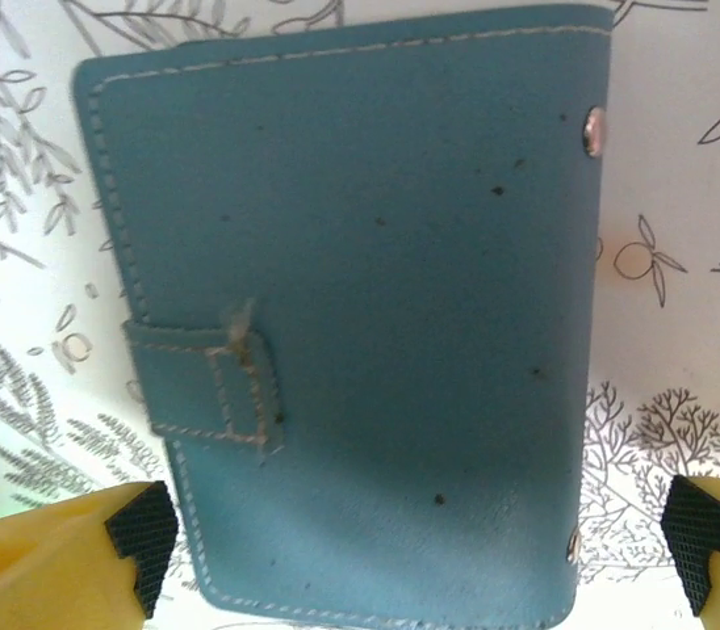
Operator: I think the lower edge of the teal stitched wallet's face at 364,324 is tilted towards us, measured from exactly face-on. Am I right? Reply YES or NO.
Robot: NO
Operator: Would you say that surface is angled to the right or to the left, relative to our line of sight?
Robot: To the left
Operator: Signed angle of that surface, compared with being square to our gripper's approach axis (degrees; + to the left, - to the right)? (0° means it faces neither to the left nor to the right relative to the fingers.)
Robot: 8
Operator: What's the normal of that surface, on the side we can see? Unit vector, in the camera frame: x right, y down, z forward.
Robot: [-0.23, 0.31, -0.92]
